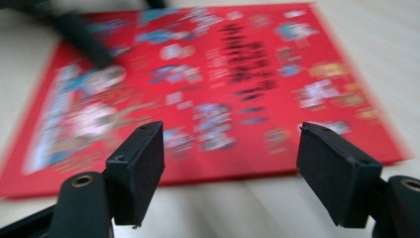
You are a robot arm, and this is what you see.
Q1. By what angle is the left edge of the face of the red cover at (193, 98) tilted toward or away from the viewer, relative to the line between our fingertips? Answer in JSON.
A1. {"direction": "none", "degrees": 0}

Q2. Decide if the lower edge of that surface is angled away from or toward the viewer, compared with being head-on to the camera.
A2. Toward.

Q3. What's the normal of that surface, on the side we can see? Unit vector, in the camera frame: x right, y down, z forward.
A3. [0.01, -0.51, -0.86]

